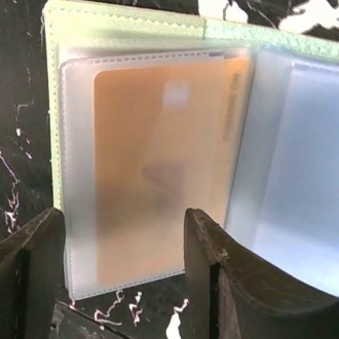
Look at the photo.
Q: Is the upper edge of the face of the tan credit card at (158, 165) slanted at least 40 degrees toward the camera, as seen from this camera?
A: No
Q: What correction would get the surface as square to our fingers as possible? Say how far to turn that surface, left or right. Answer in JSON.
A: {"turn": "left", "degrees": 20}
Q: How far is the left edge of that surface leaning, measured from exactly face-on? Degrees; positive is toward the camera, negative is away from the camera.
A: 24
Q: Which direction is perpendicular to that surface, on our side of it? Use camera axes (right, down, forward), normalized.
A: [0.38, 0.44, -0.81]
